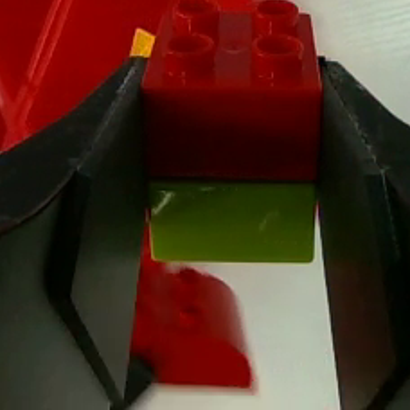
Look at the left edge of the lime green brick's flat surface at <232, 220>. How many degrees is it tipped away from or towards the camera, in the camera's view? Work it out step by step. Normal (right, down, forward): [-0.07, 0.65, -0.76]
Result: 3 deg away.
